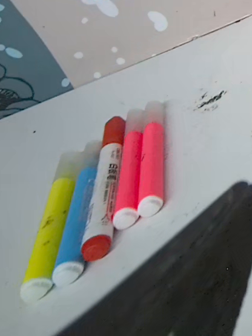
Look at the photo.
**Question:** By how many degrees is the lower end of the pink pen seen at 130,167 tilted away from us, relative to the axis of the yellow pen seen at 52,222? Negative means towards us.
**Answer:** 0

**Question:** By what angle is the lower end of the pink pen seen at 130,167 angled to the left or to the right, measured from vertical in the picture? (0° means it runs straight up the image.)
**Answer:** 6° left

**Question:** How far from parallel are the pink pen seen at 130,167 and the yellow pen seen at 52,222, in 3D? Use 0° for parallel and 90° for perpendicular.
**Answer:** 0°

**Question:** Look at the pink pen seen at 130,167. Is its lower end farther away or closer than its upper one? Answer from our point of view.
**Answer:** closer

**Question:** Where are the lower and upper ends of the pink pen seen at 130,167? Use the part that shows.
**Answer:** 123,229 and 136,109

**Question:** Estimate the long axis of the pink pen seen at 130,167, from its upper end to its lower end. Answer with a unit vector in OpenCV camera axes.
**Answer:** x=0.01, y=0.60, z=-0.80

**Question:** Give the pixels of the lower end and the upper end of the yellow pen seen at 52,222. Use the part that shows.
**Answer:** 30,302 and 72,152

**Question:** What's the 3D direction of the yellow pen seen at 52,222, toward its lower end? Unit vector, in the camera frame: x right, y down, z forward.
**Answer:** x=0.01, y=0.60, z=-0.80

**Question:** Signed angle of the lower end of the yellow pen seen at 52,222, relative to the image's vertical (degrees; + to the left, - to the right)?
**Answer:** 16

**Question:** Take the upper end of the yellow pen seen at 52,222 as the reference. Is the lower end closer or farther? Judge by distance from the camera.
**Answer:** closer

